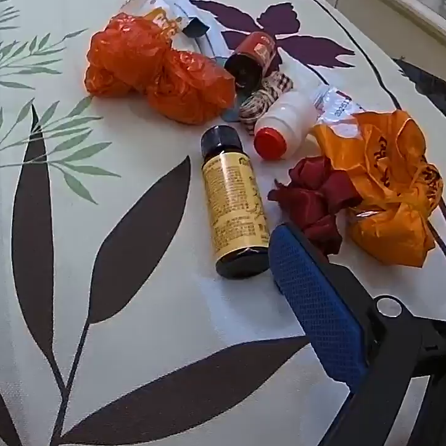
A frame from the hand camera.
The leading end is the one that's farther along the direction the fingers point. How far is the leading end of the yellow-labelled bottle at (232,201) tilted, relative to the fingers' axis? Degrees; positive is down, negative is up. -27
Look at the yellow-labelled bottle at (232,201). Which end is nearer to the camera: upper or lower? lower
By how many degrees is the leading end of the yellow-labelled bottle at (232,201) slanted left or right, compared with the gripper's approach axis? right by 2 degrees
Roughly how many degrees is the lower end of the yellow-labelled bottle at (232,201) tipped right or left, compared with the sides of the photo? right by 11 degrees
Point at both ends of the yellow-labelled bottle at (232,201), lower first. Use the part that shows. (245,278) and (215,125)
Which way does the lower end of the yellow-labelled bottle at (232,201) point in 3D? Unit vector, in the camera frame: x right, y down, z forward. (0.15, 0.84, -0.52)
